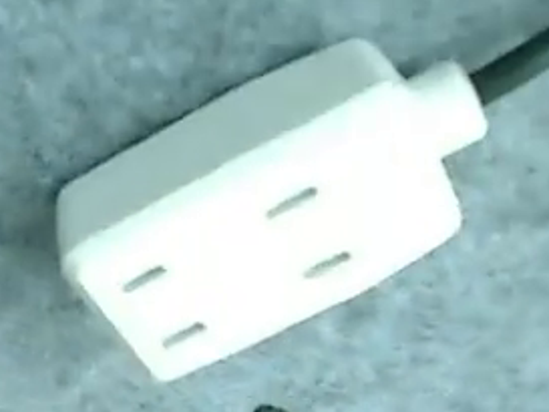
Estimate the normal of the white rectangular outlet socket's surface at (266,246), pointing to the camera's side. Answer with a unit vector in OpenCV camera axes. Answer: x=0.21, y=0.55, z=-0.81
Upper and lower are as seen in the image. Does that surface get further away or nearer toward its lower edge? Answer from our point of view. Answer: Further away
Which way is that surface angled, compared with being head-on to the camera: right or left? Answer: Right
